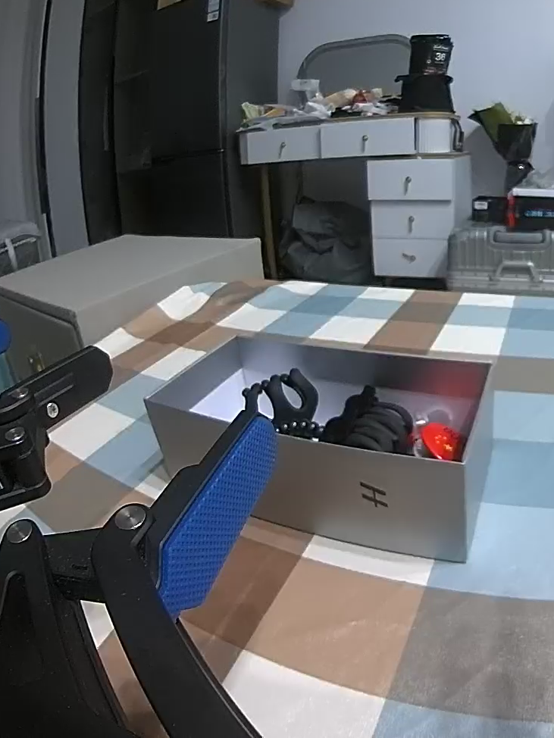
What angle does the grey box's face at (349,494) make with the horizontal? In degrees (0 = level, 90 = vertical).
89 degrees
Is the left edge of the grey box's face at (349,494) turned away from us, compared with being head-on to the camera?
yes
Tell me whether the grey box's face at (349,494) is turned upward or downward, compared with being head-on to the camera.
down
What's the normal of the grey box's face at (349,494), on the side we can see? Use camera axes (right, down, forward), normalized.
[-0.53, 0.43, -0.73]
